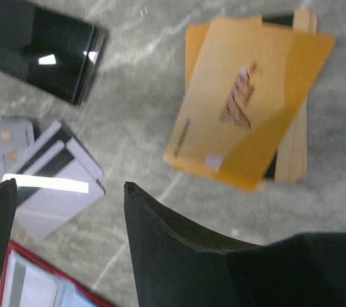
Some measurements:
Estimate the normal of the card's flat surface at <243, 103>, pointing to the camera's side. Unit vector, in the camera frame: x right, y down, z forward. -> (-0.18, 0.29, -0.94)
